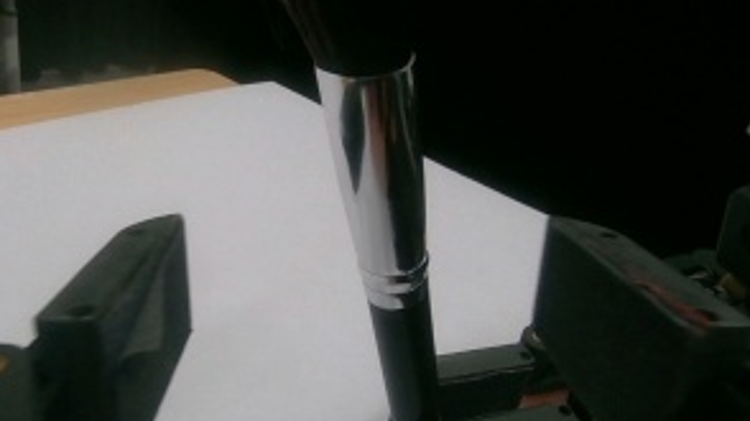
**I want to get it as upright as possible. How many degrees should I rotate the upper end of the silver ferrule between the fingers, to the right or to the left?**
turn it to the right by 22°

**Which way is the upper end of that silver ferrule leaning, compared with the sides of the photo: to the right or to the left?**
to the left

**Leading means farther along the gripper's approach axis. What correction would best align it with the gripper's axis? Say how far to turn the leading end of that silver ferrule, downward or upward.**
turn it upward by 68°

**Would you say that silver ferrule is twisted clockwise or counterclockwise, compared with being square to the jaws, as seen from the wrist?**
counterclockwise

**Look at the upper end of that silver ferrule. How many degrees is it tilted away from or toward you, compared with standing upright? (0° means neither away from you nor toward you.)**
toward me by 15°

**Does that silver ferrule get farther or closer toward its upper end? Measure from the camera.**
closer

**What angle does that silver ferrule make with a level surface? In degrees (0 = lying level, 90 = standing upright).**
64°

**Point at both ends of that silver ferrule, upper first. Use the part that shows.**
<362, 61> and <401, 307>

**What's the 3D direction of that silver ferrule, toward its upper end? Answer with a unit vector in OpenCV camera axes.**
[-0.13, -0.76, -0.63]

